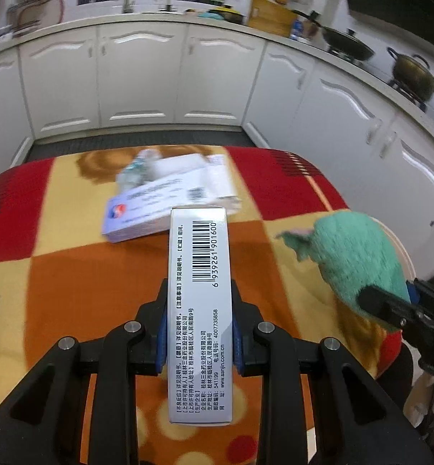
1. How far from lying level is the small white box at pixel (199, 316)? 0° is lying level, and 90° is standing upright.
14 deg
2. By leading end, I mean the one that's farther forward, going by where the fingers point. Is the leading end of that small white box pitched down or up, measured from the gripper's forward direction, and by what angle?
53 deg up
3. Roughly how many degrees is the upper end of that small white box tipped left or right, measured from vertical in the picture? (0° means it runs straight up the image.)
0 deg
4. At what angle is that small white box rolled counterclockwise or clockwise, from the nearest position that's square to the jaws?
0 deg
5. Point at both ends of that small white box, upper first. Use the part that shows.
(198, 205) and (199, 425)
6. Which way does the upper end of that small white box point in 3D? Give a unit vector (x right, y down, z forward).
x=-0.04, y=-0.93, z=0.37
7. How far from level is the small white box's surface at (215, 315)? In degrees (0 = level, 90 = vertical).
17 deg
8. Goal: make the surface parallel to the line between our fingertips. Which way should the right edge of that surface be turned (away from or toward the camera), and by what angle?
turn it 2 deg away from the camera
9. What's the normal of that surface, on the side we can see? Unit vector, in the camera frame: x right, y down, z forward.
x=0.05, y=-0.38, z=-0.92
